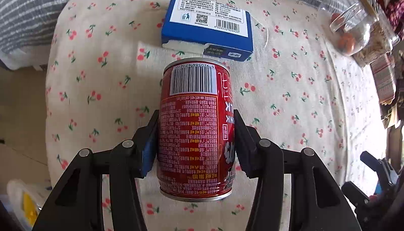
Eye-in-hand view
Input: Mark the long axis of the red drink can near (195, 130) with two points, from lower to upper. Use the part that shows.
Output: (193, 201) and (197, 57)
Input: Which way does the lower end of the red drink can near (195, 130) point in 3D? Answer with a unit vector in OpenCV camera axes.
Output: (-0.02, 0.98, -0.17)
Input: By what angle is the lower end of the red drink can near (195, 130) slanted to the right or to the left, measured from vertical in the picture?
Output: 2 degrees to the left
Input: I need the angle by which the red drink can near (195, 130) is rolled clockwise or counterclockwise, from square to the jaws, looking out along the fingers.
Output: 2 degrees clockwise
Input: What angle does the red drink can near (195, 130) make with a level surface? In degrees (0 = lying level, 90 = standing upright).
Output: 5 degrees
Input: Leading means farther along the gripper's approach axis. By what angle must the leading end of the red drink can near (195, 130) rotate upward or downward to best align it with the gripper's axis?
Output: Turn it 49 degrees downward
